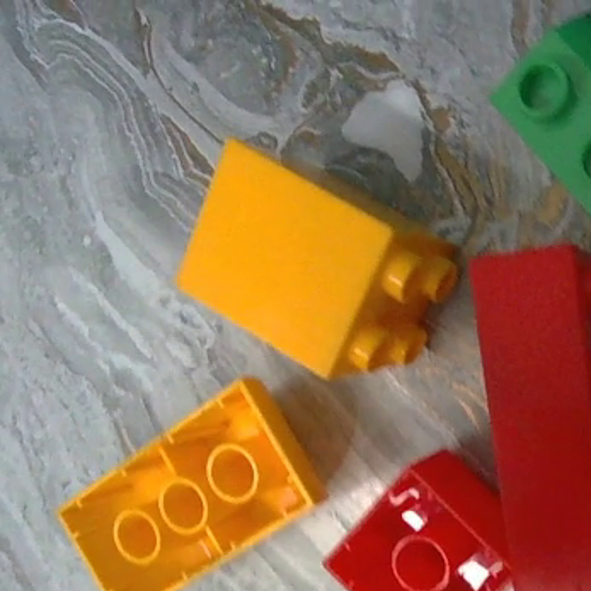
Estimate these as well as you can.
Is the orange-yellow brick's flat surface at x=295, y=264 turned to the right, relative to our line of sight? no
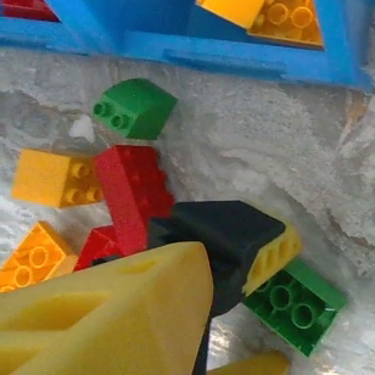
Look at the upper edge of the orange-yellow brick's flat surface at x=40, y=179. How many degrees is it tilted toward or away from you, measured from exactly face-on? 1 deg toward me
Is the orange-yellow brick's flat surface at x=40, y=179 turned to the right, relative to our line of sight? no
